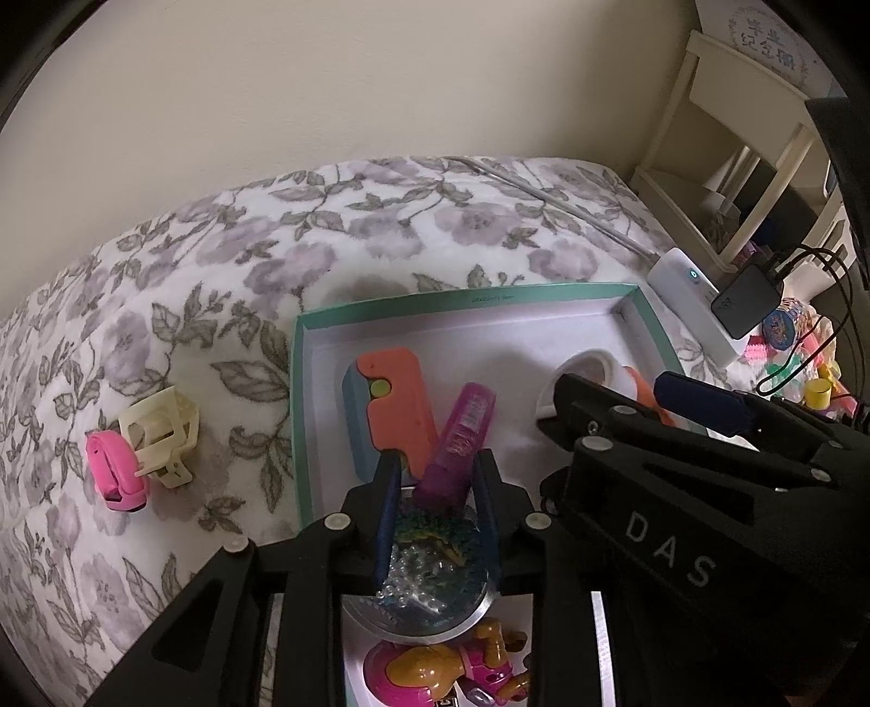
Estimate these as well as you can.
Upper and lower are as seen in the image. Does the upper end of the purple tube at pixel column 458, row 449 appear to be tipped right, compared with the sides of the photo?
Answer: yes
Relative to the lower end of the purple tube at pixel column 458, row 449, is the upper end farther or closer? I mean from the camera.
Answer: farther
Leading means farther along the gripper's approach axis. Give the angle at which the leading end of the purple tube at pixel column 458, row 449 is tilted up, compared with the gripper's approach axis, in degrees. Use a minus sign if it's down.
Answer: 24
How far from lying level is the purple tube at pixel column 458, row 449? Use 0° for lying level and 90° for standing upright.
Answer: 21°
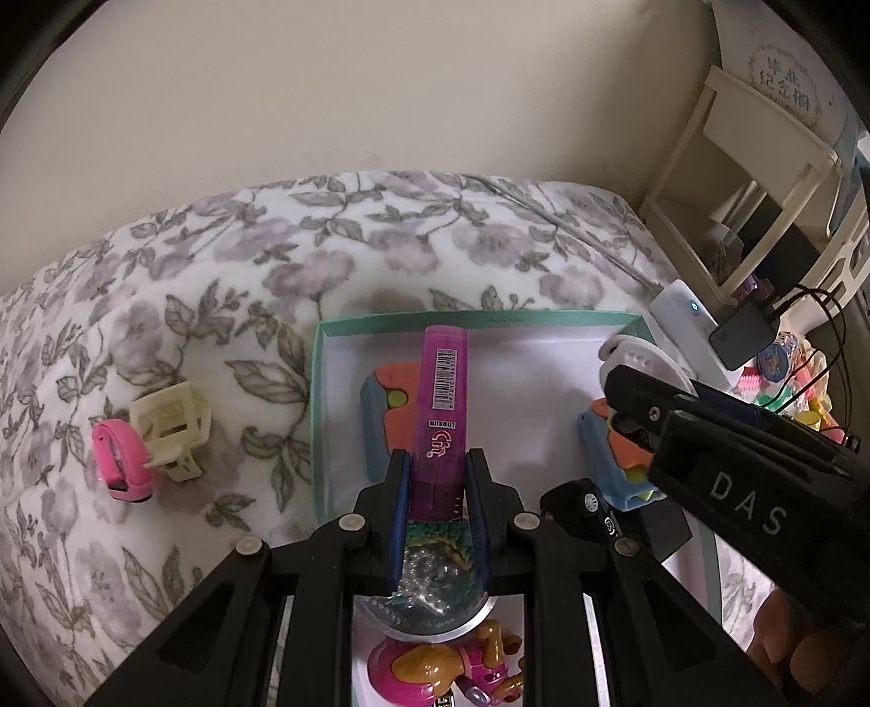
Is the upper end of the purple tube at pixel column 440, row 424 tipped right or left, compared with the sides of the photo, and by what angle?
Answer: 2° right
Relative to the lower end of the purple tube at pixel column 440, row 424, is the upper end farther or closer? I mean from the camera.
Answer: farther
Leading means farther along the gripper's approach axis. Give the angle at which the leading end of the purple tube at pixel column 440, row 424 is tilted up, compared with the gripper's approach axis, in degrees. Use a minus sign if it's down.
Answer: 52
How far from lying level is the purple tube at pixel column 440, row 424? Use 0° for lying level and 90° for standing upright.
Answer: 5°
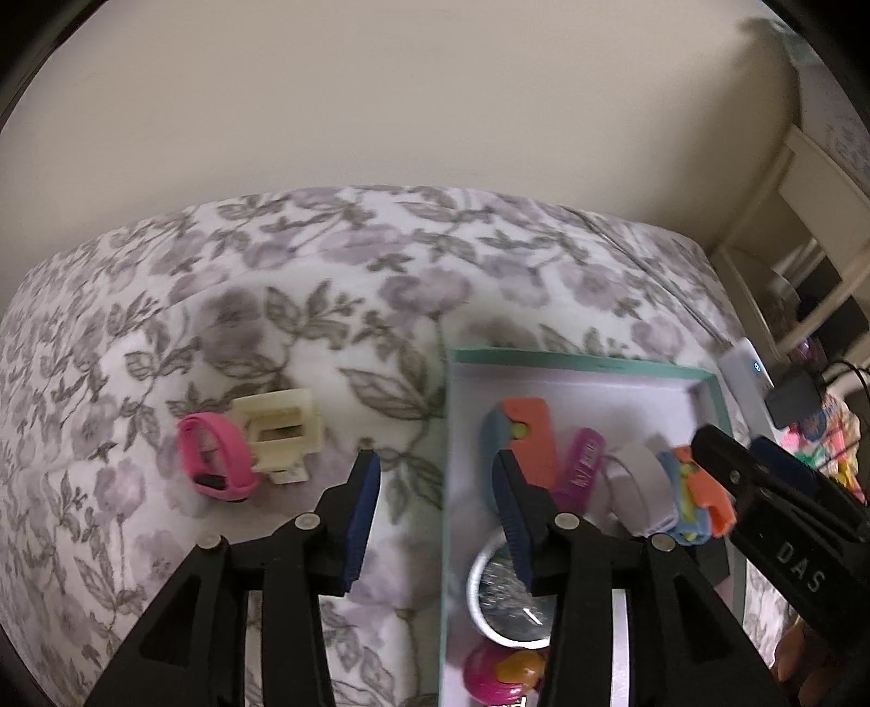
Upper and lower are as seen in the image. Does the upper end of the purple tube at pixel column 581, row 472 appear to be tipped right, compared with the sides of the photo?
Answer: yes
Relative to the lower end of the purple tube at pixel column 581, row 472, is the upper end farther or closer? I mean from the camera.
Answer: farther
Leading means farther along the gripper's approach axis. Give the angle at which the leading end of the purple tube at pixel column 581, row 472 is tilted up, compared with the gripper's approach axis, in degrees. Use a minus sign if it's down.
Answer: 15
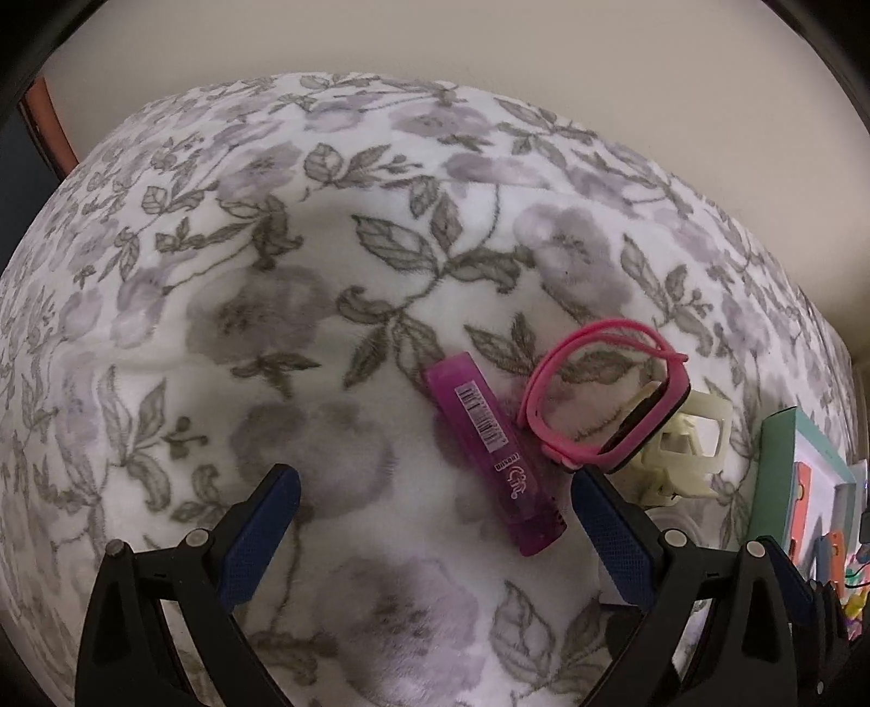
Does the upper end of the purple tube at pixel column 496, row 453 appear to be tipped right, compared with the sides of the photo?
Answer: no
